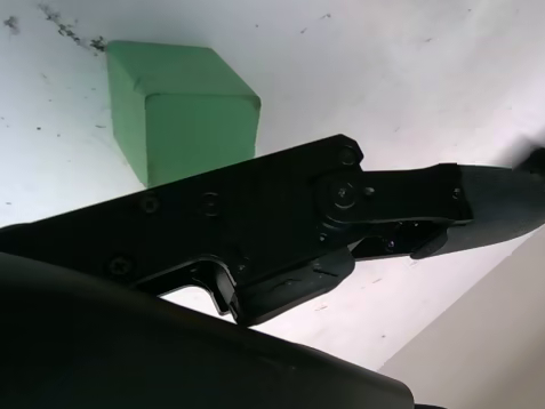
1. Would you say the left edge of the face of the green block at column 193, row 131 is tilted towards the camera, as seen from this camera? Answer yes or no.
Yes.
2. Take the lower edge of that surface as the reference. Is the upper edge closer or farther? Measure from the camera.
Closer.
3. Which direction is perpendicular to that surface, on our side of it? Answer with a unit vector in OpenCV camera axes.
[0.46, 0.57, -0.68]
